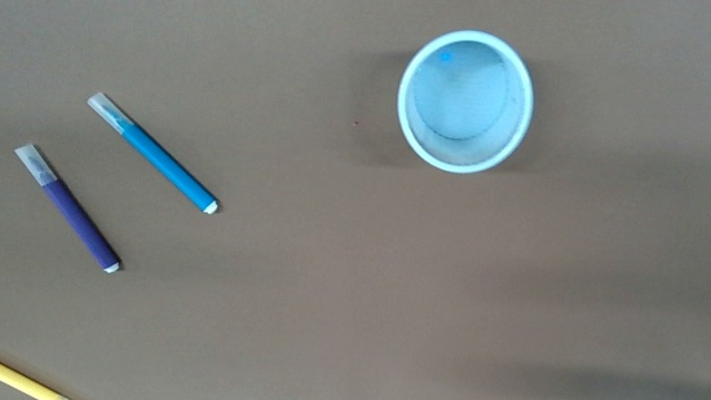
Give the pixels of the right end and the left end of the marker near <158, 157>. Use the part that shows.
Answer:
<215, 210> and <93, 96>
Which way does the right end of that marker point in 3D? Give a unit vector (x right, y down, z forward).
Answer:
[0.69, 0.72, 0.08]
